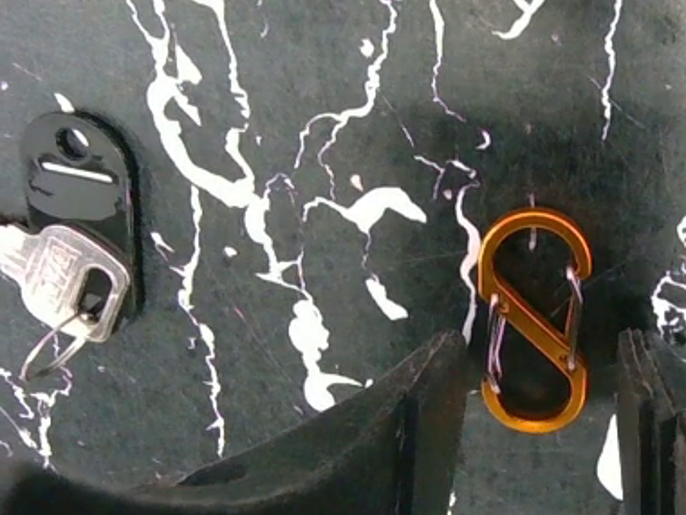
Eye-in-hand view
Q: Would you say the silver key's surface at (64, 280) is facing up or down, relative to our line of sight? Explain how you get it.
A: Normal (right, down, forward): [-0.36, 0.36, -0.86]
Result: Down.
